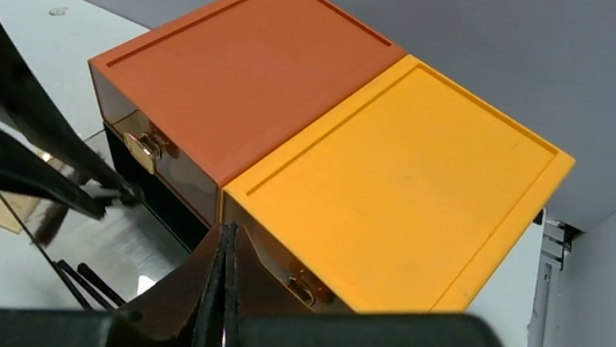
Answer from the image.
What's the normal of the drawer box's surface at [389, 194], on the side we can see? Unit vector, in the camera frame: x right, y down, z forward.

[0.18, -0.59, -0.78]

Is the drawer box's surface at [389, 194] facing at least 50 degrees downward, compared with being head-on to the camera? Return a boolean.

False

